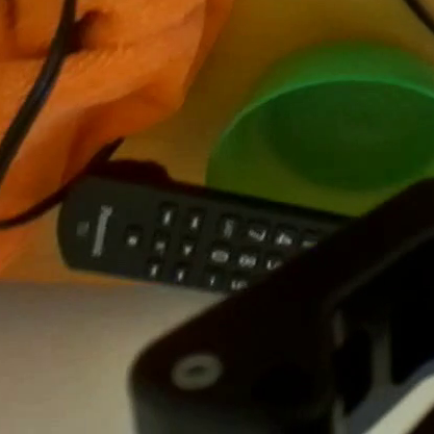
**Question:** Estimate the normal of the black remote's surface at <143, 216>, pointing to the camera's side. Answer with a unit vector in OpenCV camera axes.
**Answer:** [-0.10, 0.61, -0.79]

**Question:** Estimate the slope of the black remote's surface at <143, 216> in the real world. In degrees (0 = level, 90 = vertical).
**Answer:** 10 degrees

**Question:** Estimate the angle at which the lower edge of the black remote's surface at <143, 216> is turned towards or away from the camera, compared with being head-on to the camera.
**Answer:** 38 degrees away

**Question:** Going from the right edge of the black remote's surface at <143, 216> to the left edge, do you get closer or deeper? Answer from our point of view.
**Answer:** deeper

